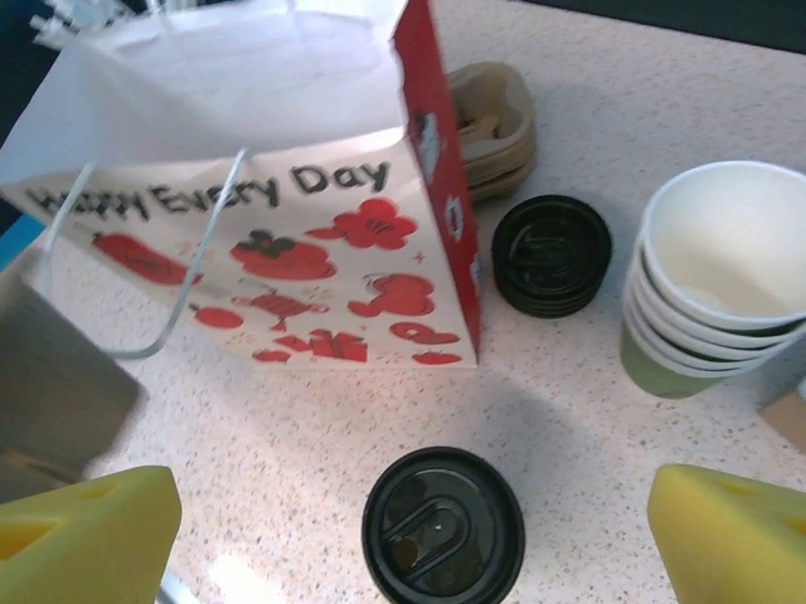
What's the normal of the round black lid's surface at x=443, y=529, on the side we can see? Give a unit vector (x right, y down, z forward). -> (-0.22, -0.42, -0.88)
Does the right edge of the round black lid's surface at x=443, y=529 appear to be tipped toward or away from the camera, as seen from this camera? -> toward the camera
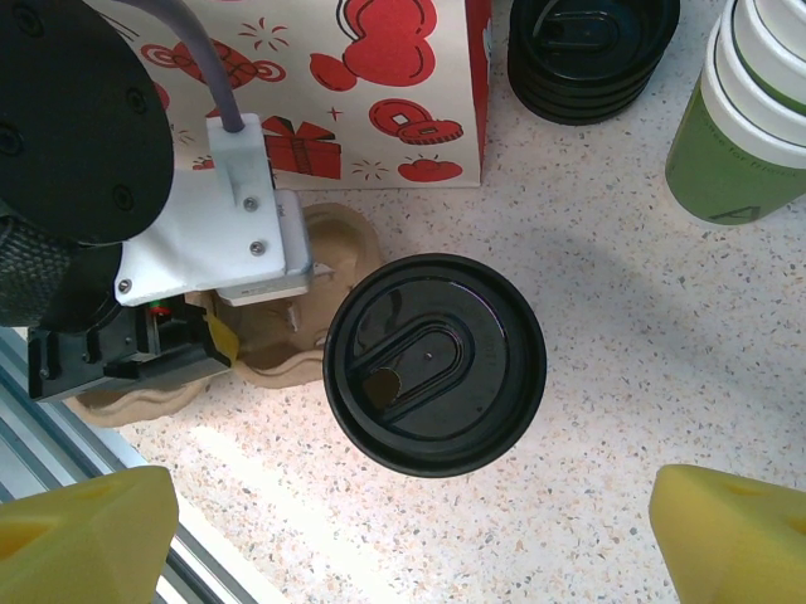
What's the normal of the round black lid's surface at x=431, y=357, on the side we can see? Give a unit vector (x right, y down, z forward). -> (-0.16, -0.21, -0.96)
